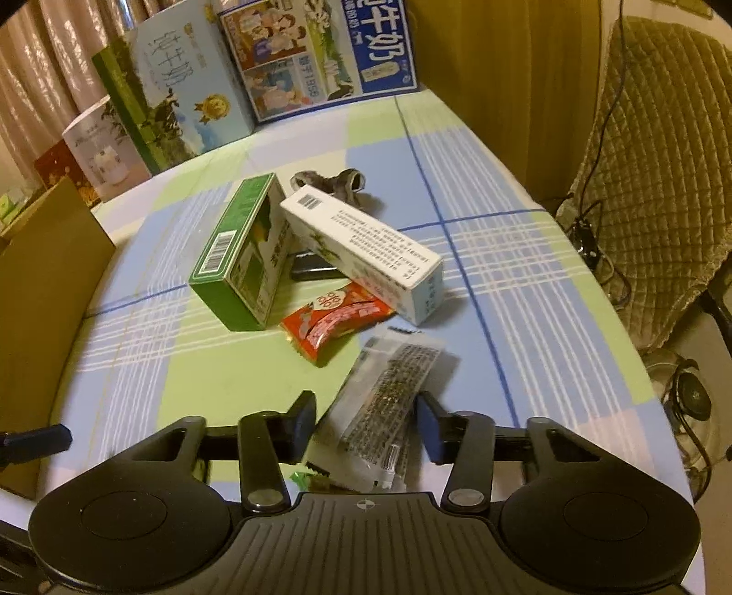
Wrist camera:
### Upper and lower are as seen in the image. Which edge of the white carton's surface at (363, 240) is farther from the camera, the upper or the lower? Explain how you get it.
Normal (right, down, forward): x=-0.24, y=-0.53, z=-0.82
Result: the upper edge

